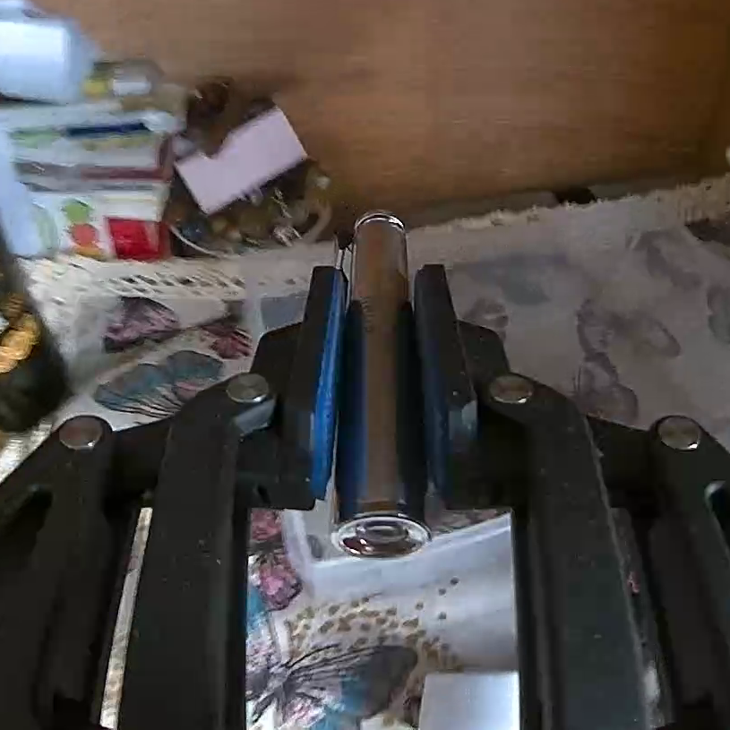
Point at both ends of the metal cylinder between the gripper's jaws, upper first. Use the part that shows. x=382, y=212 and x=383, y=557
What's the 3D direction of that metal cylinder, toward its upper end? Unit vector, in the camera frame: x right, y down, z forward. x=0.02, y=-0.75, z=0.66
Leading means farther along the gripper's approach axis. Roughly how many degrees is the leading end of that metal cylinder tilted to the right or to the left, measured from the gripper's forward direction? 0°
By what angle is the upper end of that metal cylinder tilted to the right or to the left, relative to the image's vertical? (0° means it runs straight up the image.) 0°
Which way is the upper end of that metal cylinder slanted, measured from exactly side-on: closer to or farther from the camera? farther
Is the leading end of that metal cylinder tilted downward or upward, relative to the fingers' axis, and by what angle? up by 11°
